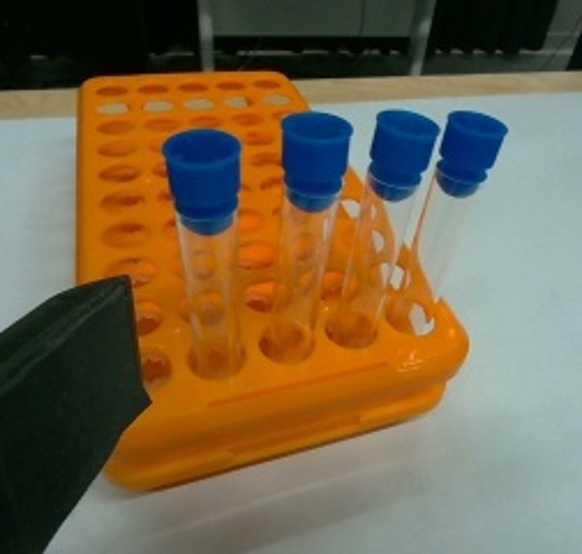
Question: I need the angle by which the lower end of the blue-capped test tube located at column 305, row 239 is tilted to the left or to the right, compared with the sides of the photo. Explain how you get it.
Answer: Ends: lower column 287, row 362; upper column 324, row 113
Result: 8° to the left

